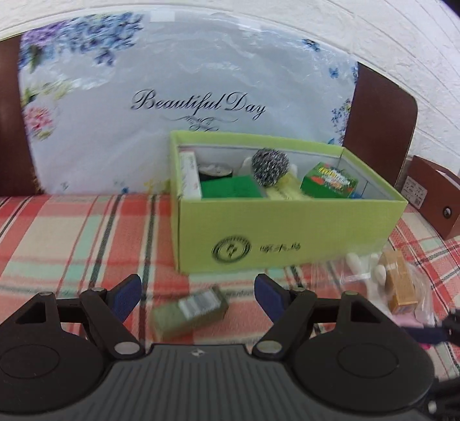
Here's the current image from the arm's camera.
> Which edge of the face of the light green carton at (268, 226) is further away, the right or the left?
right
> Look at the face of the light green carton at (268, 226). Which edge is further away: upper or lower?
lower
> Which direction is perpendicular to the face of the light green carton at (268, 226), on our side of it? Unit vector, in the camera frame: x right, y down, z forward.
[0.22, 0.61, -0.76]
